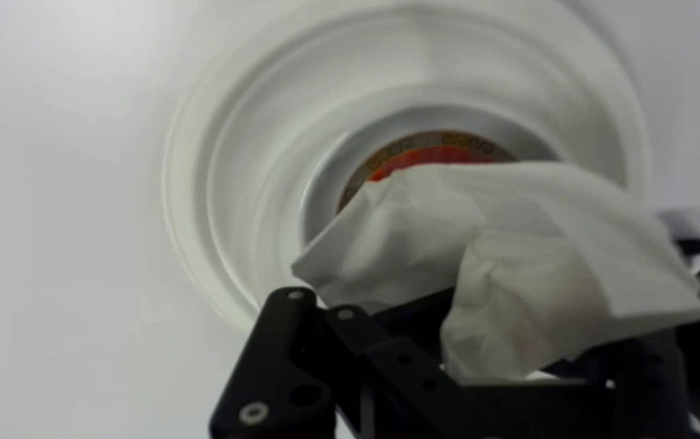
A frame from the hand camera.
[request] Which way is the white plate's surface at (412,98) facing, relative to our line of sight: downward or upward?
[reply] down
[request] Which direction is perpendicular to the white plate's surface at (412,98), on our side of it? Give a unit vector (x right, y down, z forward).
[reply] x=-0.06, y=0.50, z=-0.87
